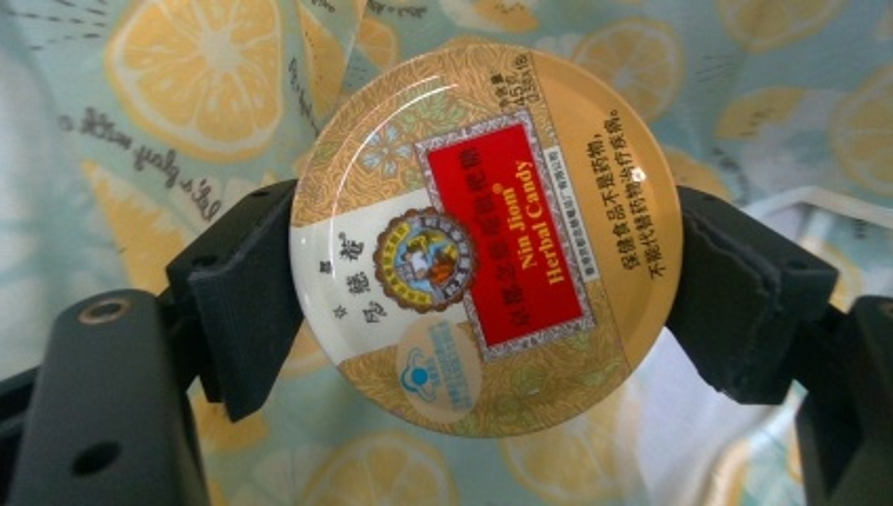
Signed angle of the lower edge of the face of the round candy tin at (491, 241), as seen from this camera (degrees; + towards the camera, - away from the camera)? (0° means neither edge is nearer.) 0
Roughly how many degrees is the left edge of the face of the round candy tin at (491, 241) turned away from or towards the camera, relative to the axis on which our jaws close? 0 degrees
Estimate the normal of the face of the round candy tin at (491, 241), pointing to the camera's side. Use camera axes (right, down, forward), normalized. x=0.01, y=0.02, z=-1.00
